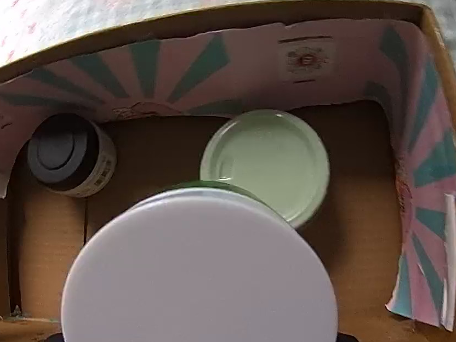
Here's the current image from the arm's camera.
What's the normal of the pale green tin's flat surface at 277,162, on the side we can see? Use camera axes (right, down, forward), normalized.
(-0.28, -0.22, -0.93)
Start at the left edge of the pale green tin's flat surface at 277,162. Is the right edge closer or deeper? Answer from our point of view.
closer
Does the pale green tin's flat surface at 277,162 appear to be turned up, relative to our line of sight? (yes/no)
yes
